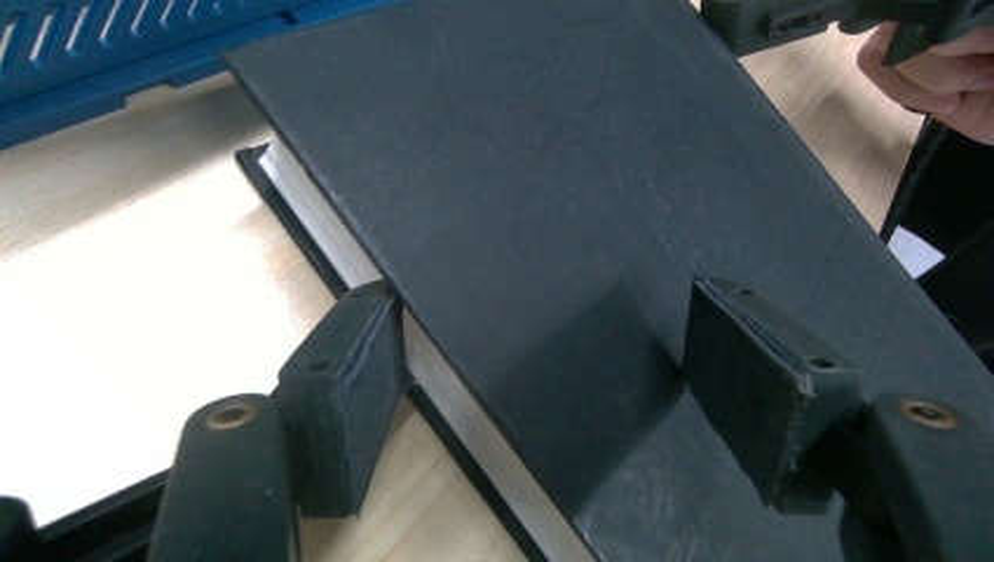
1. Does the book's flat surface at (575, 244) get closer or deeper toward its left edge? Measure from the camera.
closer
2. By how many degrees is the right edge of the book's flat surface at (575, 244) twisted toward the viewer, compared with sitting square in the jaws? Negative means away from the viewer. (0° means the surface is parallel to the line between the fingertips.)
-20
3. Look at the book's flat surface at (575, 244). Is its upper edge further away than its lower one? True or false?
true
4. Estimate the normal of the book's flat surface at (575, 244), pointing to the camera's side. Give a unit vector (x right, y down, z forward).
x=0.35, y=-0.34, z=-0.87
